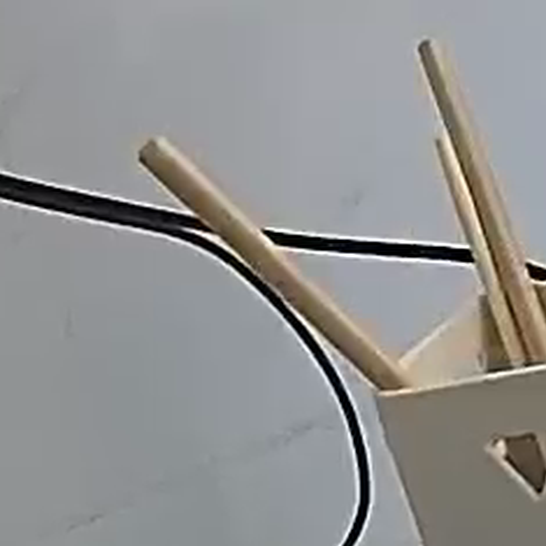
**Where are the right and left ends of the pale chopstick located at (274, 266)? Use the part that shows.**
(402, 391) and (145, 142)

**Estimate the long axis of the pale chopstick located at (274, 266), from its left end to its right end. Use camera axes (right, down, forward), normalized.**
(0.67, 0.65, 0.37)

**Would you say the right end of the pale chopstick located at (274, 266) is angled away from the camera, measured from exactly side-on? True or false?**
true

